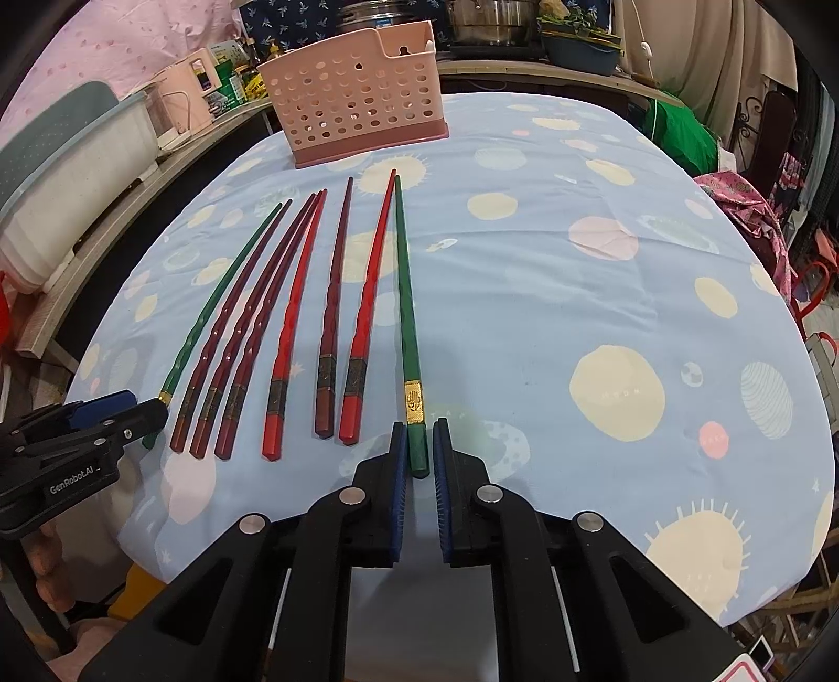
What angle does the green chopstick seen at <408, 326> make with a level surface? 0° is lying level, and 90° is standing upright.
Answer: 1 deg
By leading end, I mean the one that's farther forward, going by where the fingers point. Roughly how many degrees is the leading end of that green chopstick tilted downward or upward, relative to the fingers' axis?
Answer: 40 deg up
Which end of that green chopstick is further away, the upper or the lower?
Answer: upper
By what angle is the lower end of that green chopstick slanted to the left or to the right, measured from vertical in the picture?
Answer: 4 deg right
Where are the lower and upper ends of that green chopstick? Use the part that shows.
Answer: <420, 478> and <397, 175>
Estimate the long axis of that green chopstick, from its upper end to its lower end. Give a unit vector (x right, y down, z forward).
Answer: (0.08, 0.79, -0.60)
